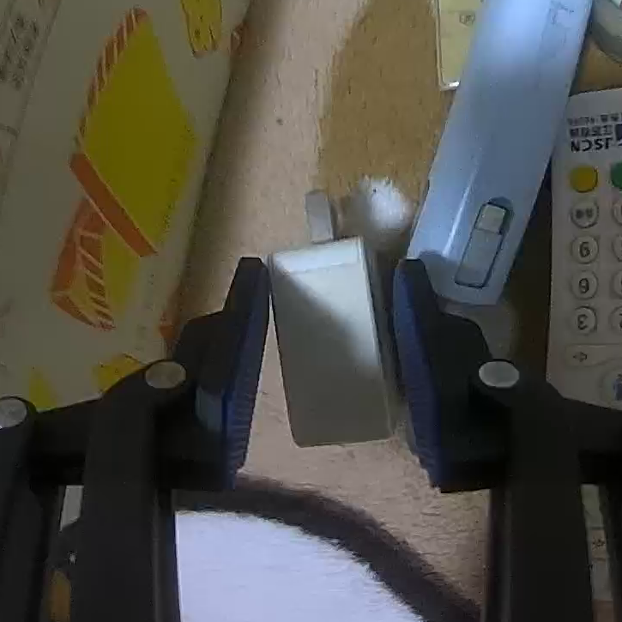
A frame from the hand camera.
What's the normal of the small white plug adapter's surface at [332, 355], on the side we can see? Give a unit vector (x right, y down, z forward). (-0.19, 0.15, -0.97)
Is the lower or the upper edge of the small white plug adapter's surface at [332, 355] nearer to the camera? Upper.
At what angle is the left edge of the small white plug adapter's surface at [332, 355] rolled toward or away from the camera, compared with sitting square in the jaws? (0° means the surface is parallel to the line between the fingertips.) Away by 10°.
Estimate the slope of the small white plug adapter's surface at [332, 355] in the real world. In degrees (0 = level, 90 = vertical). 12°.
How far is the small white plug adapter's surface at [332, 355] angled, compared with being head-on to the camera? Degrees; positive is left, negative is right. 9
